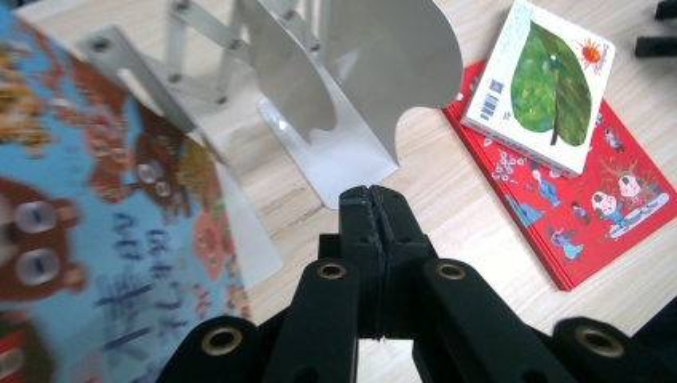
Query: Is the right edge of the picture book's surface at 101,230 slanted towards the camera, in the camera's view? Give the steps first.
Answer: Normal (right, down, forward): [0.95, -0.31, -0.01]
Result: no
